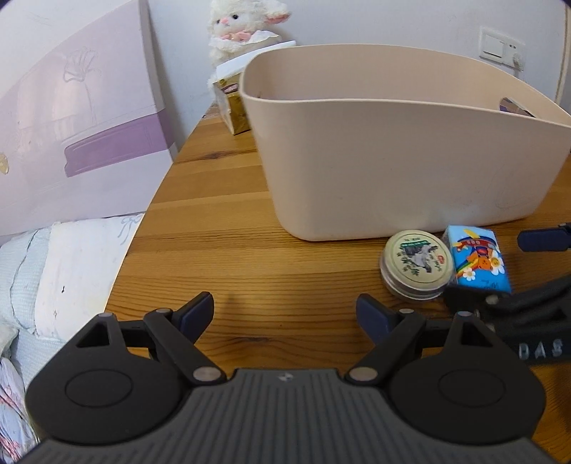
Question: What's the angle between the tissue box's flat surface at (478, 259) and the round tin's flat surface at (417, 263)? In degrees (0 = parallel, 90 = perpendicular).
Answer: 2°

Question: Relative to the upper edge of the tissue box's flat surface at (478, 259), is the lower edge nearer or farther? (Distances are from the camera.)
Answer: nearer

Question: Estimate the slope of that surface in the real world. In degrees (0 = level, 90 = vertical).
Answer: 1°

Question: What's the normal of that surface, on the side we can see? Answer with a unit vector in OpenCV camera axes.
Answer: (-0.13, -0.65, -0.75)

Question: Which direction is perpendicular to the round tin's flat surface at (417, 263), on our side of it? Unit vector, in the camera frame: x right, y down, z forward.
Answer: (-0.10, -0.66, -0.75)

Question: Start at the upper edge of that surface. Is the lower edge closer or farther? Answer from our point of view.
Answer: closer

